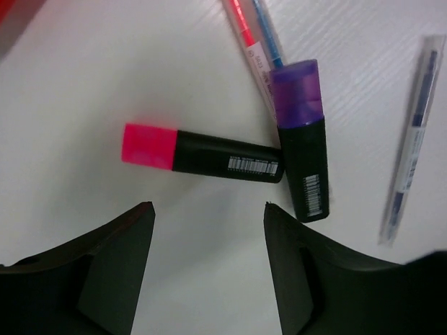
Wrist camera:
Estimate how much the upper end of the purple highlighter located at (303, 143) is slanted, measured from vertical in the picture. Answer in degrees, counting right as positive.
-7
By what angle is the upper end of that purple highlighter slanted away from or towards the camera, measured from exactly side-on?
towards the camera by 27 degrees
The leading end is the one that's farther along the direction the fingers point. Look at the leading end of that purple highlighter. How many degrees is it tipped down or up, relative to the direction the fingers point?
up by 68 degrees
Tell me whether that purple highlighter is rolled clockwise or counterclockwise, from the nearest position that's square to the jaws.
counterclockwise
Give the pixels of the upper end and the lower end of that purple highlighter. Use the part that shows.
(294, 63) and (312, 221)
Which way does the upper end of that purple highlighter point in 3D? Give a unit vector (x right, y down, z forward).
[-0.23, -0.86, -0.45]
